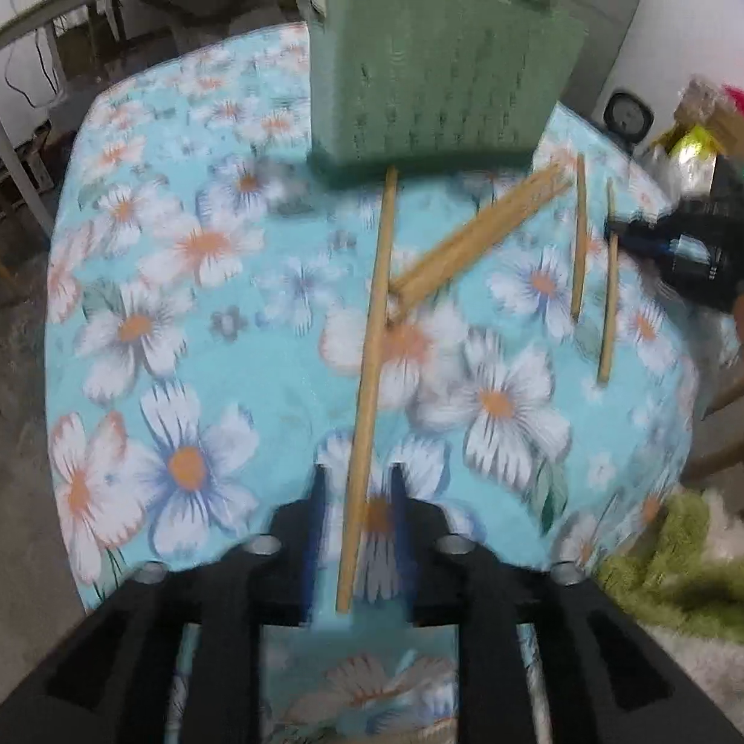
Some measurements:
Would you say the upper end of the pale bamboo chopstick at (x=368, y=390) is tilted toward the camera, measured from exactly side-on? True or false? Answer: false
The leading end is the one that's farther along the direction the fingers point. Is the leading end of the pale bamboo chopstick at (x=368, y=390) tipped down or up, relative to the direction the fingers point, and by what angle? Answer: 51° up
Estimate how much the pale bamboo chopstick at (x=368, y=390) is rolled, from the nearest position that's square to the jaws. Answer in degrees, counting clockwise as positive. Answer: 8
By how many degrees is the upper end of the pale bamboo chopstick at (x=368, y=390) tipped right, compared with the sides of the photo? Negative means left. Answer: 7
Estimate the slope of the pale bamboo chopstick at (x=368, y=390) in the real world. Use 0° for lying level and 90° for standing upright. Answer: 0°
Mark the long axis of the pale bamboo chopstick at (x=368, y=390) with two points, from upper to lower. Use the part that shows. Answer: (x=392, y=167) and (x=341, y=613)
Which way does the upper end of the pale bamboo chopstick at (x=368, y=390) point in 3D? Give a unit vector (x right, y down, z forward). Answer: (0.10, -0.89, 0.44)
